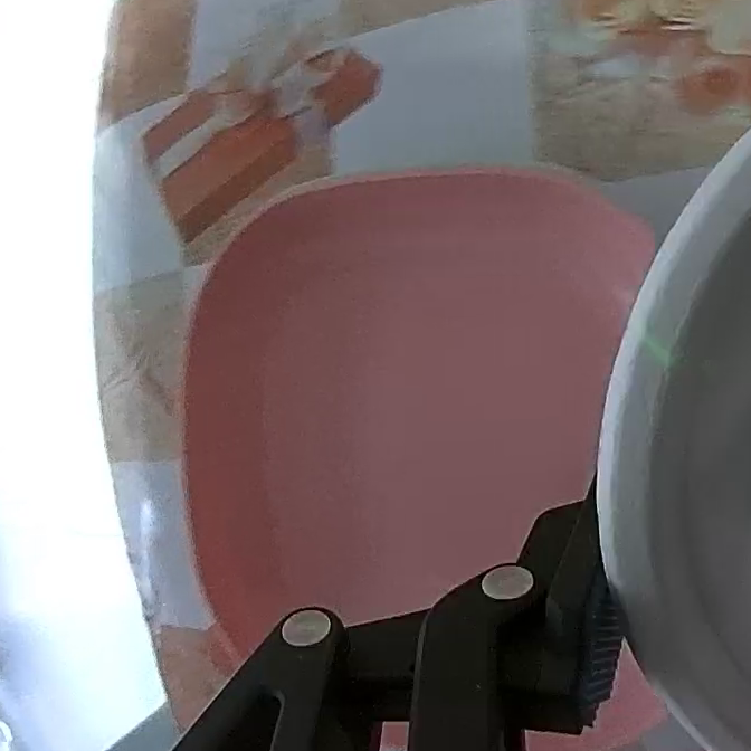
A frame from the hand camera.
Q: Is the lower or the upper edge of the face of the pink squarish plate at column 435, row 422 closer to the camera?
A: upper
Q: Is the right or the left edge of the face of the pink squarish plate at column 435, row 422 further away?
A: left
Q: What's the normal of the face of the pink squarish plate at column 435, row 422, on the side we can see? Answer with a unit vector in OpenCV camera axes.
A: [-0.45, 0.09, -0.89]
